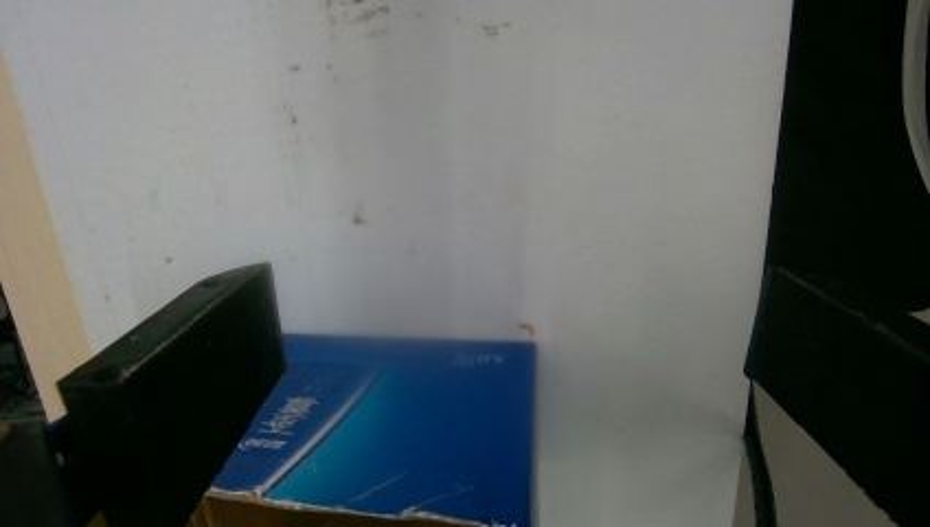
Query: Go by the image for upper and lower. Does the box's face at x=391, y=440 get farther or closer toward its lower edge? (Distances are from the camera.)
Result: Closer.
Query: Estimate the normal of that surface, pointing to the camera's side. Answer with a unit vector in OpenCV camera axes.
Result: (-0.03, -0.97, -0.24)
